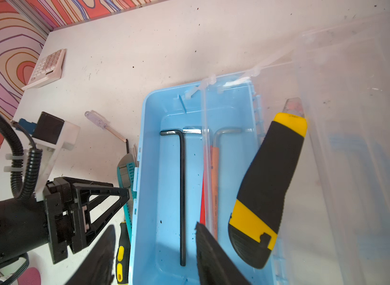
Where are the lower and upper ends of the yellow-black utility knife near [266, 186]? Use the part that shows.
[241, 259] and [291, 113]
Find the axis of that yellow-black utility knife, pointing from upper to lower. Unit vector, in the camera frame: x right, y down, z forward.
x=-0.39, y=0.88, z=-0.27
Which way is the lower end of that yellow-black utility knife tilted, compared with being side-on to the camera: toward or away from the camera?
Toward the camera.
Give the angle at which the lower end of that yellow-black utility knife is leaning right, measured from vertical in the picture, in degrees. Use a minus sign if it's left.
-19
